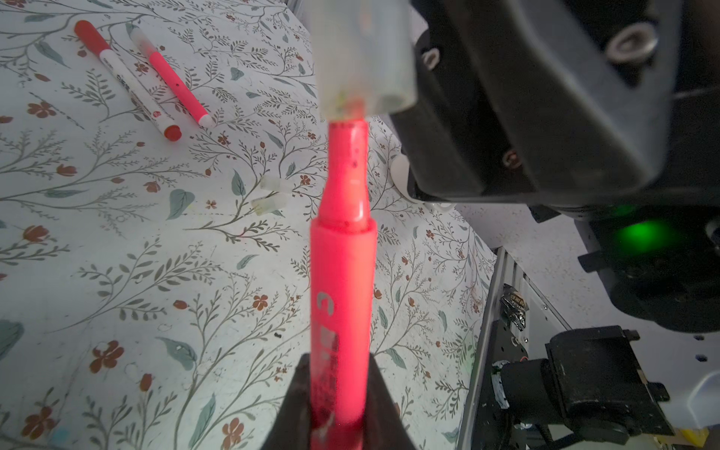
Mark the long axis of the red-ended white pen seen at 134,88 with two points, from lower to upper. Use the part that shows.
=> 178,139 and 77,21
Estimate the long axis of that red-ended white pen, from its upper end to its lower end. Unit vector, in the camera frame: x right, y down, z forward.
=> x=0.68, y=0.73, z=0.01
